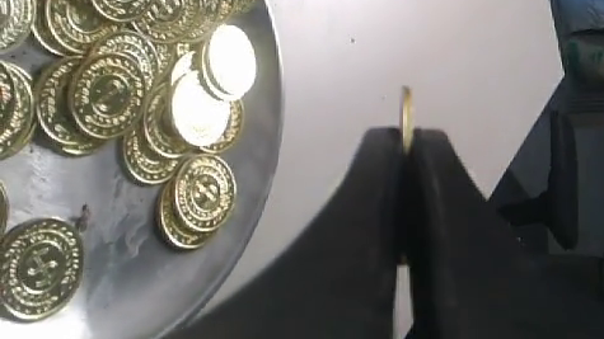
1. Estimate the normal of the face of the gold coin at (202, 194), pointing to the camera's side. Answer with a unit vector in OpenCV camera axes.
x=0.74, y=-0.10, z=-0.67
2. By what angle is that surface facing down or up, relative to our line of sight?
up by 5°
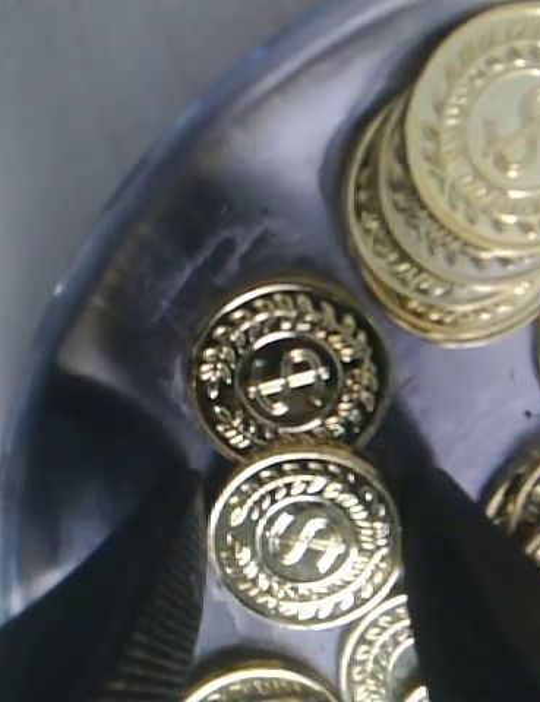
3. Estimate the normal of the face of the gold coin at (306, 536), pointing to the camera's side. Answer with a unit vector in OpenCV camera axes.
x=-0.02, y=0.29, z=-0.96
